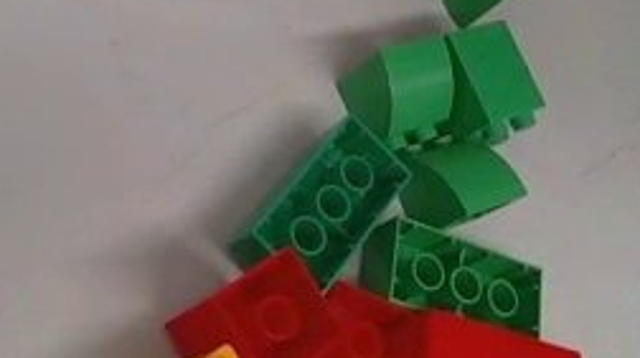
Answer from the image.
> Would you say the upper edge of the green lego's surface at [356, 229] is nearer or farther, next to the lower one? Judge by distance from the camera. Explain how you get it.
Normal (right, down, forward): x=0.49, y=-0.33, z=-0.81
Result: Farther
